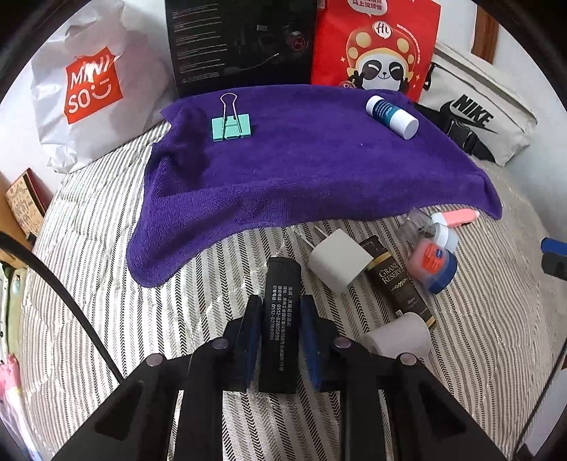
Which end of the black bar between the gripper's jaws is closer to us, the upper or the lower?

Lower

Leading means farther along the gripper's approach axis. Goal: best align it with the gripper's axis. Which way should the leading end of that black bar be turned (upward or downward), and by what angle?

Turn it down by 45 deg

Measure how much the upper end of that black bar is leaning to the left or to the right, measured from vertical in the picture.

Right by 2 deg

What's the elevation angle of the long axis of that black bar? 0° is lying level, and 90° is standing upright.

1 deg

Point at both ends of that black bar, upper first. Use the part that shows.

(282, 257) and (277, 393)

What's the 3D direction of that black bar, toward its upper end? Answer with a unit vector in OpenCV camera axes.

x=0.03, y=-0.83, z=0.56

